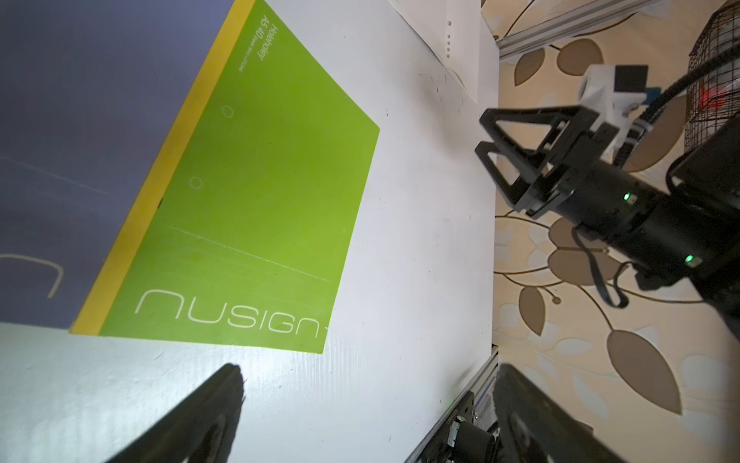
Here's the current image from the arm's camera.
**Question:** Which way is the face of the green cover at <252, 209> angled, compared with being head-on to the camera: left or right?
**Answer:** Right.

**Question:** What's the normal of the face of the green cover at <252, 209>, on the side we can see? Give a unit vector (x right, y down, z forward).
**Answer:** [0.76, 0.03, -0.65]

